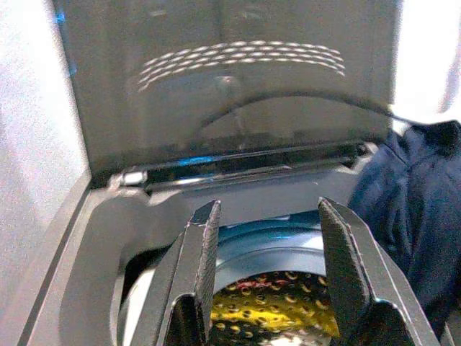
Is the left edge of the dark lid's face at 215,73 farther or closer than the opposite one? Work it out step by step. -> Normal (right, down, forward): [0.24, 0.38, -0.89]
Result: Closer.
